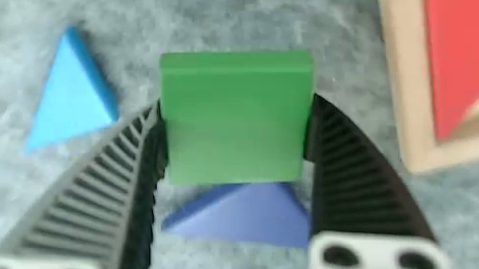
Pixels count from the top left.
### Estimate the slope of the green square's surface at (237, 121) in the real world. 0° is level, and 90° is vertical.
1°

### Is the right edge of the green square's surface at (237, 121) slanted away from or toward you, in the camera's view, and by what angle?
3° away from me

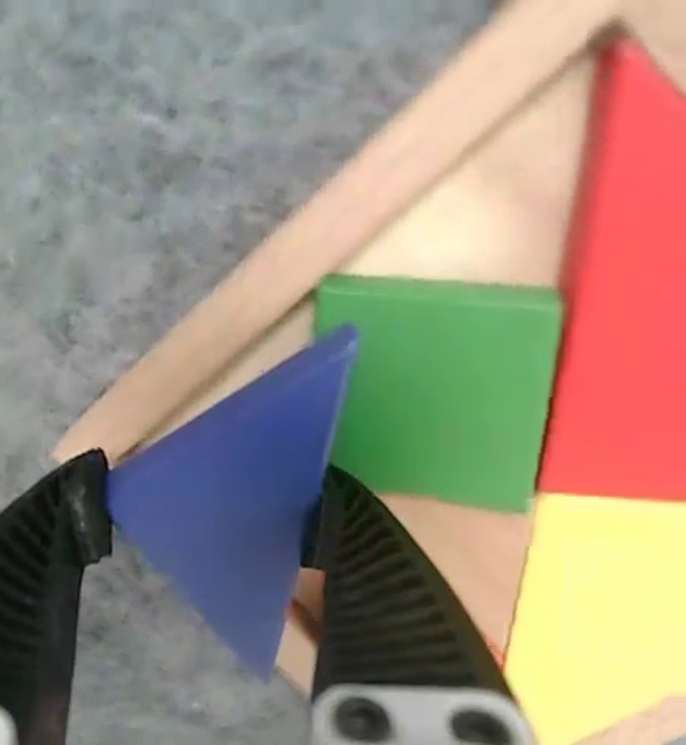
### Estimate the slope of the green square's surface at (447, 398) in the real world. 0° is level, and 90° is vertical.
2°

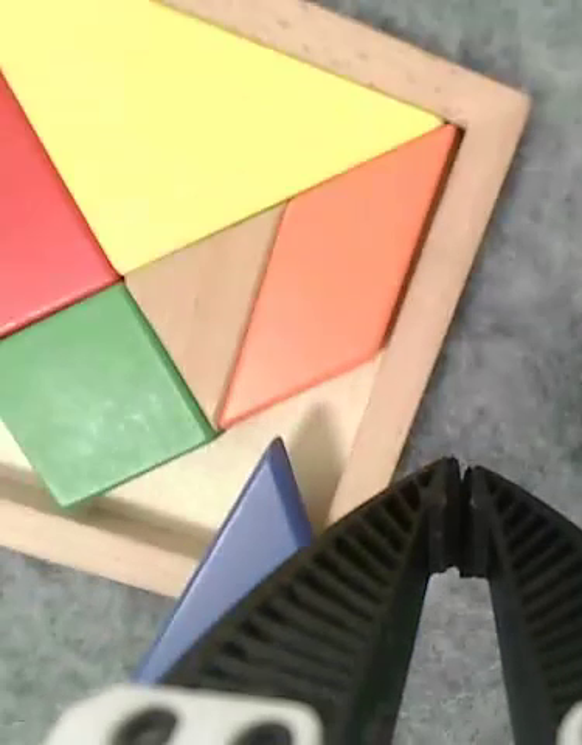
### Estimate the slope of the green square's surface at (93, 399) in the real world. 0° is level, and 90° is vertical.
2°

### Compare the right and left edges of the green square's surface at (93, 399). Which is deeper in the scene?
The left edge

